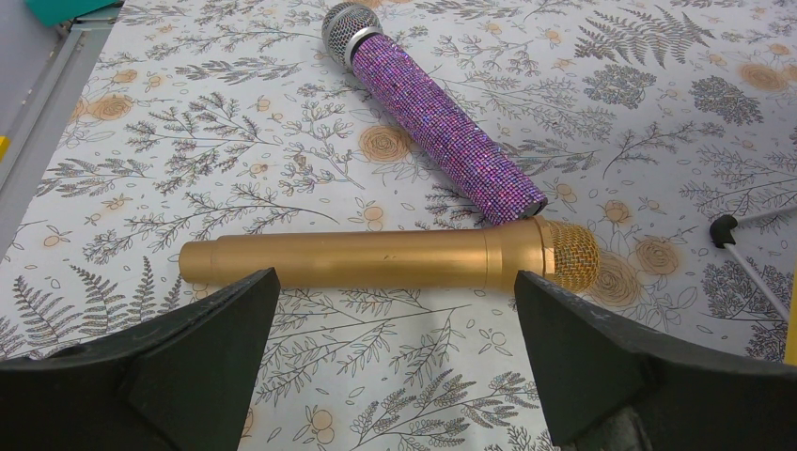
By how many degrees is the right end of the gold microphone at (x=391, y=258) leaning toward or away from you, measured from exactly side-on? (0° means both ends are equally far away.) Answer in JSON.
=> {"direction": "toward", "degrees": 5}
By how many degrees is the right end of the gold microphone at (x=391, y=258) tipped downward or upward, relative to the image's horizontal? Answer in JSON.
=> {"direction": "up", "degrees": 1}
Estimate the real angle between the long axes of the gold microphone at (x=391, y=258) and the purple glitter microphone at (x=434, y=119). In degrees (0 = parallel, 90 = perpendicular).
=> 56°
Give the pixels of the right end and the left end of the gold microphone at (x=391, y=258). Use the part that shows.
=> (x=598, y=254) and (x=179, y=261)
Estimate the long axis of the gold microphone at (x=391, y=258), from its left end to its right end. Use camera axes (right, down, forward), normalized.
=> x=1.00, y=-0.02, z=-0.05
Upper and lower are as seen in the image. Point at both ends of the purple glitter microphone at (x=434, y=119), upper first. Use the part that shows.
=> (x=330, y=9) and (x=528, y=220)
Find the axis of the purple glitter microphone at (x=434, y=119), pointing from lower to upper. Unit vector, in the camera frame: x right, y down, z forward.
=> x=-0.56, y=-0.73, z=0.40
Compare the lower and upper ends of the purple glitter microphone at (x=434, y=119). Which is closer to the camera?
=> lower
